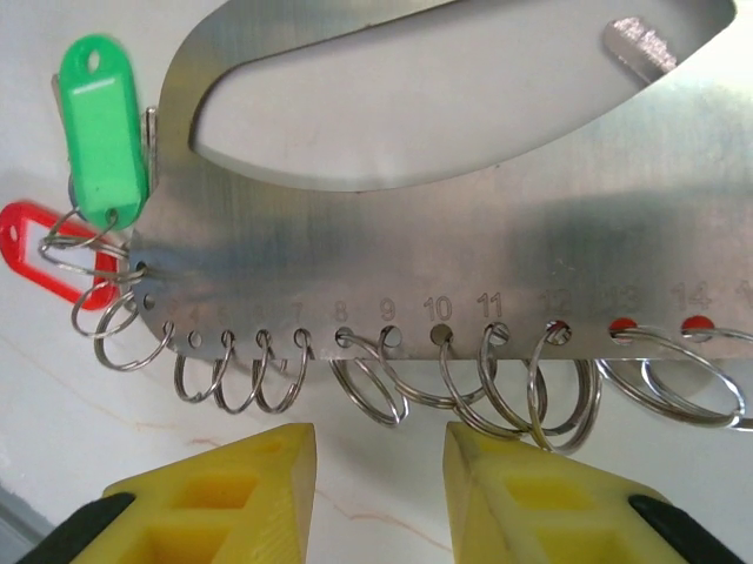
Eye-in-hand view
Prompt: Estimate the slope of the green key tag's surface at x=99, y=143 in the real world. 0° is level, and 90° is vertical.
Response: 9°

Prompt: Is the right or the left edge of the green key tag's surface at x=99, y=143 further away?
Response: left

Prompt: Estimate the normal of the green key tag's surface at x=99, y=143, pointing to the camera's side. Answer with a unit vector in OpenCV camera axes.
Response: [-0.20, 0.11, -0.97]

